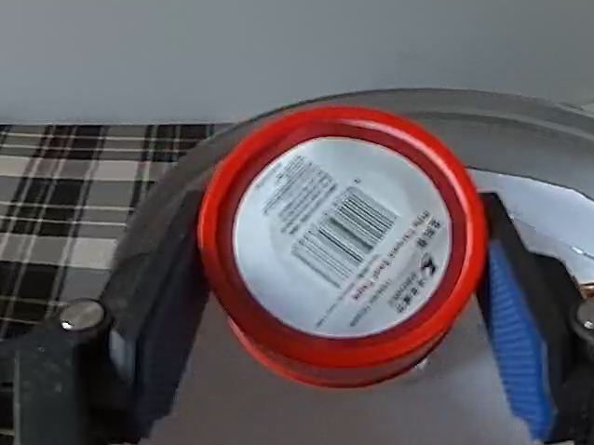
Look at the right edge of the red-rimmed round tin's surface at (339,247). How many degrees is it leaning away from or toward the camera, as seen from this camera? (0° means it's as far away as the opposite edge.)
0°
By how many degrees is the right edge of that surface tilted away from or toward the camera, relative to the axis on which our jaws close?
toward by 1°
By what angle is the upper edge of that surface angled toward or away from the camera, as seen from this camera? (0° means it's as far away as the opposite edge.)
away by 17°
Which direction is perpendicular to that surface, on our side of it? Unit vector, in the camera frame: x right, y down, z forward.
(-0.06, -0.34, -0.94)
